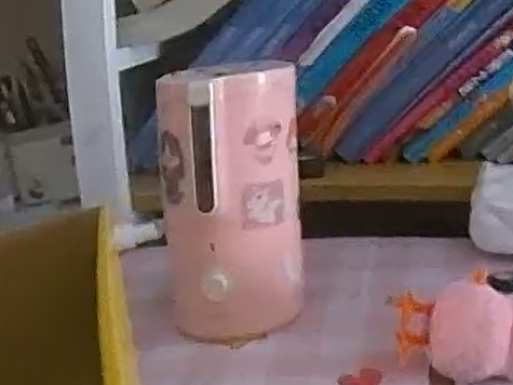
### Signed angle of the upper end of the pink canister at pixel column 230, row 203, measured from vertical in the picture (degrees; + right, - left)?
-4

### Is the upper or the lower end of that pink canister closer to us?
Upper

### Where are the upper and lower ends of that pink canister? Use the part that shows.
column 224, row 66 and column 243, row 341

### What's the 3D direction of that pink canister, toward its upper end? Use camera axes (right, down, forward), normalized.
(-0.08, -0.97, -0.24)

